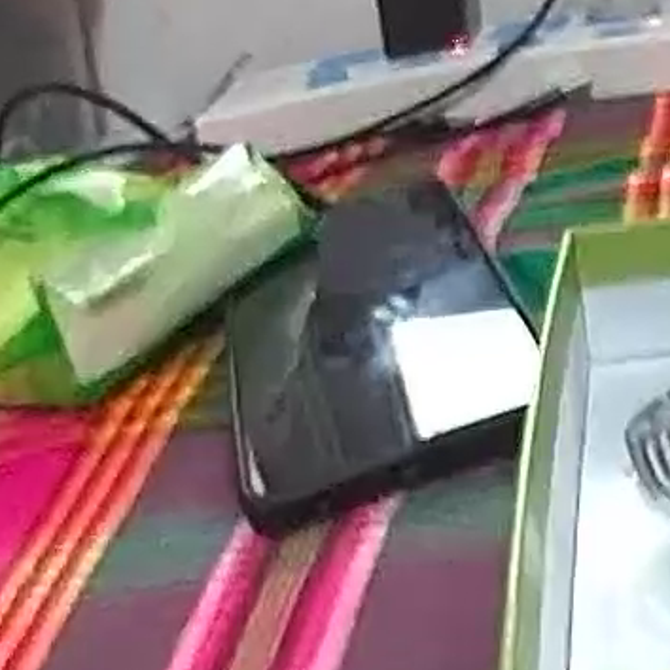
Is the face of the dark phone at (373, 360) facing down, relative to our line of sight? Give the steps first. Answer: Normal (right, down, forward): [-0.27, -0.86, -0.43]
Result: no
